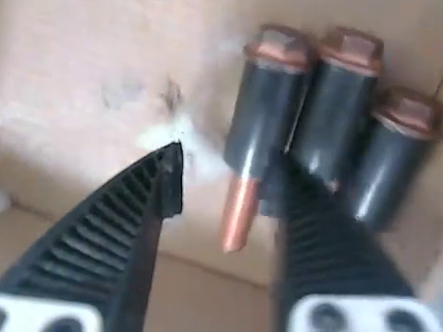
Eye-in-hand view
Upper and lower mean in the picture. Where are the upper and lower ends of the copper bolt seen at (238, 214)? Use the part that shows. (247, 177) and (230, 253)
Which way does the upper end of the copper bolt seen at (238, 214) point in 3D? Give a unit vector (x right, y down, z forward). [0.17, -0.84, -0.52]
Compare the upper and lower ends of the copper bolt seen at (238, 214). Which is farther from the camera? the lower end
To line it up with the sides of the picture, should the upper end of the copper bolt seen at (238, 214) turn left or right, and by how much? turn it left by 12 degrees
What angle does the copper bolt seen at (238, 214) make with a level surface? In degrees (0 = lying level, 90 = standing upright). 10 degrees
